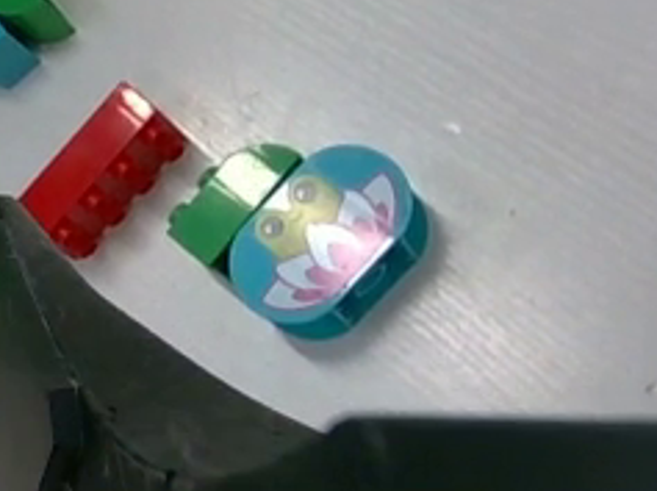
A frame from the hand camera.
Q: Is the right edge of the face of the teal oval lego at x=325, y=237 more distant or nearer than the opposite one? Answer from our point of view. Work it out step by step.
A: Normal (right, down, forward): x=-0.22, y=-0.23, z=-0.95
Result: Nearer
